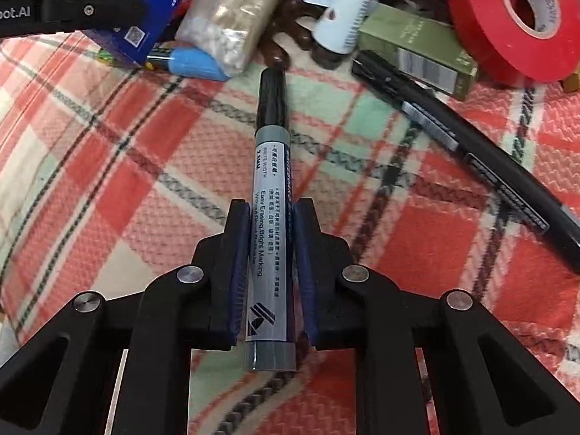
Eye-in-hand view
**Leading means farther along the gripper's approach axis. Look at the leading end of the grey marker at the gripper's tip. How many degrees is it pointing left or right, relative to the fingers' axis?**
0 degrees

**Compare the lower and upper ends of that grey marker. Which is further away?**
the upper end

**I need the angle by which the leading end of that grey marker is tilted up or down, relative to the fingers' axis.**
31 degrees up

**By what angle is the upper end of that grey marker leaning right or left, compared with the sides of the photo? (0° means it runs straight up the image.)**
0 degrees

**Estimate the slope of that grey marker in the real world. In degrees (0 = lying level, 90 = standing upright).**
7 degrees

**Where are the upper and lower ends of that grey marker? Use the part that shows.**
(x=272, y=67) and (x=272, y=371)

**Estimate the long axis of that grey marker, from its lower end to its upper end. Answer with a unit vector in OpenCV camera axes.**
[-0.03, -0.88, 0.47]

